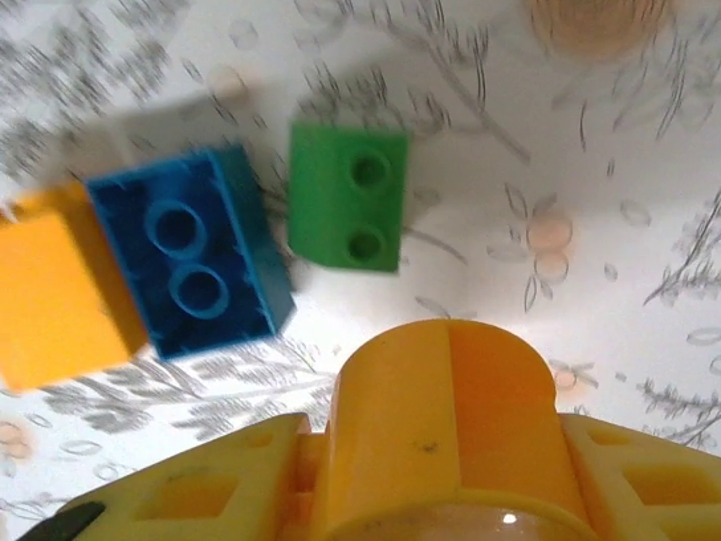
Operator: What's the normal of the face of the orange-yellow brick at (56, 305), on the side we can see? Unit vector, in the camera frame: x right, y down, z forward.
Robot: x=-0.07, y=0.31, z=-0.95
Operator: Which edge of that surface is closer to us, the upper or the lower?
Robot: The upper edge.
